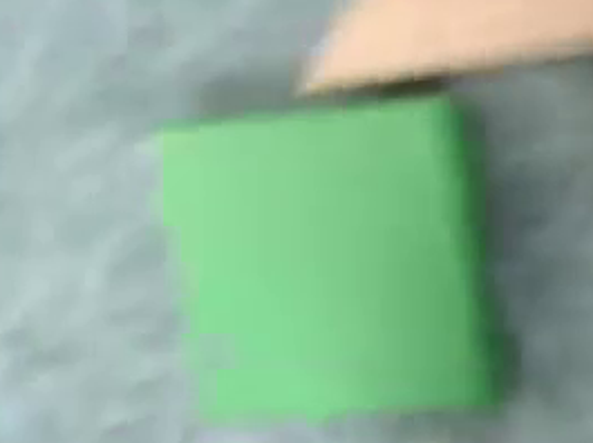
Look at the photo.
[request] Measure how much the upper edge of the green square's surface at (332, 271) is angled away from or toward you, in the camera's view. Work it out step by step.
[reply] Normal (right, down, forward): (-0.43, 0.07, -0.90)
Result: 7° toward
